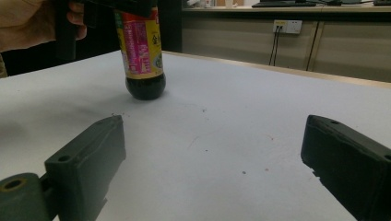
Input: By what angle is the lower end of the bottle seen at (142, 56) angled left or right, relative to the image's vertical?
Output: 9° right
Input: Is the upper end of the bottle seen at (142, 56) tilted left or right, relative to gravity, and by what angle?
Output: 0°
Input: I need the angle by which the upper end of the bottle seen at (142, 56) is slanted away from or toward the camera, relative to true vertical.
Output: 0°
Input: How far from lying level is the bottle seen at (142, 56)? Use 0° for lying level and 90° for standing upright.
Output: 89°
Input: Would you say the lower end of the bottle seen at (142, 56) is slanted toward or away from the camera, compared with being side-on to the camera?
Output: away
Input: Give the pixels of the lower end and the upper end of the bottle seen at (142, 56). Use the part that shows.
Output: (148, 99) and (135, 8)
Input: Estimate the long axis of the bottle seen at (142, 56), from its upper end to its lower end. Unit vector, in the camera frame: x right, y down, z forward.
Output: [0.02, 0.87, 0.49]
